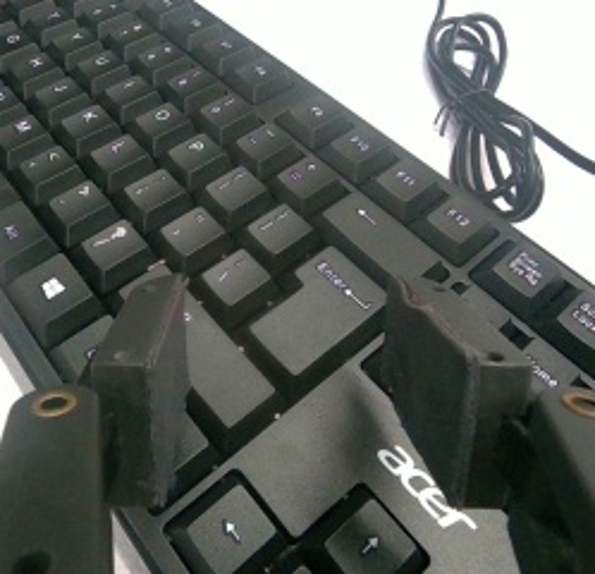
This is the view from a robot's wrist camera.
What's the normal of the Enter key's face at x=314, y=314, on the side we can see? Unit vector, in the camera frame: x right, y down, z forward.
(0.11, -0.52, -0.85)
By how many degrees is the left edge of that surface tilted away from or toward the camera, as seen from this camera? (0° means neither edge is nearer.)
9° toward the camera
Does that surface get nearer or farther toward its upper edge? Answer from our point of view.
Farther
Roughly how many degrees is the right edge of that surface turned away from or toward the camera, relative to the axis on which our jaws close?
0°
